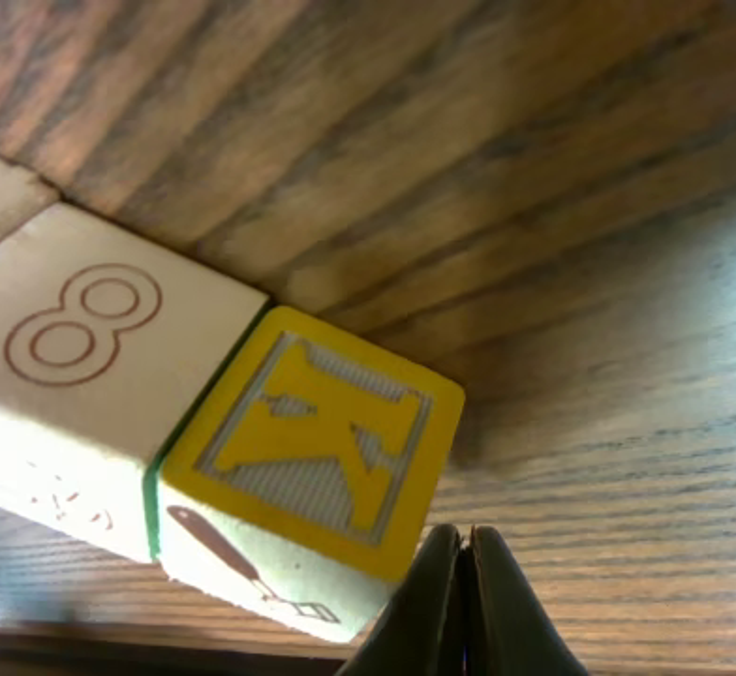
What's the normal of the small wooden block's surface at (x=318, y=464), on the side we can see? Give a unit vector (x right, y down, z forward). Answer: (0.14, -0.54, -0.83)
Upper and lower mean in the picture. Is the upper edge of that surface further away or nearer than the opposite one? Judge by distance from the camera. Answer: further away
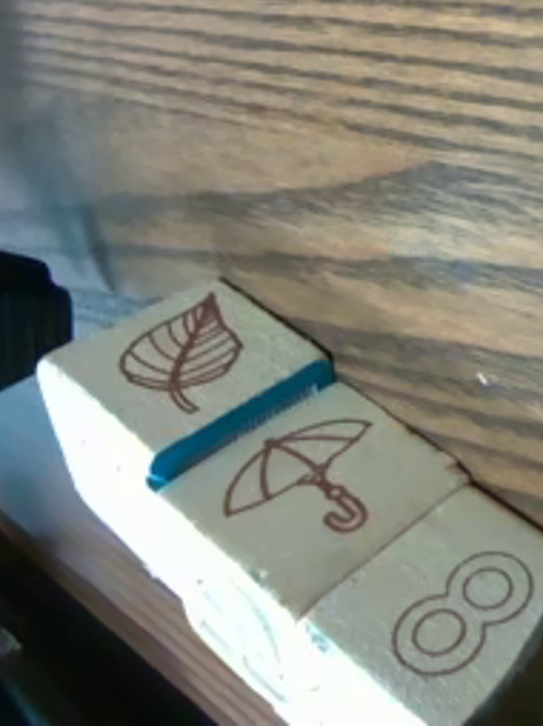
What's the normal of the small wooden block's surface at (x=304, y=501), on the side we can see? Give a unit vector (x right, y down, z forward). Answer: (-0.11, -0.76, -0.64)
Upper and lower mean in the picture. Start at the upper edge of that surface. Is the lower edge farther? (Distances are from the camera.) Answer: no
